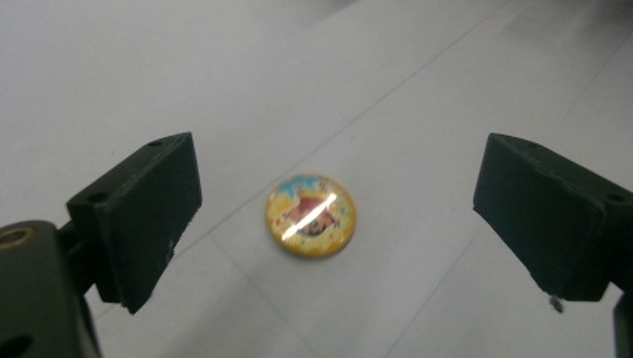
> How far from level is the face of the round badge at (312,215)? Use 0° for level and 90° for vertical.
1°
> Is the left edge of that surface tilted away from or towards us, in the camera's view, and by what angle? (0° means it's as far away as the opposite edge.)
6° towards
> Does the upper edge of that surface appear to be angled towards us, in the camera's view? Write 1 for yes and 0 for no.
0
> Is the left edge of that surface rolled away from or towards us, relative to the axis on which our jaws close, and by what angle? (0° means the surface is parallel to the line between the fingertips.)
6° towards
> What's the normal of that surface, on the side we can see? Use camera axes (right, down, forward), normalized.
x=0.11, y=-0.51, z=-0.86
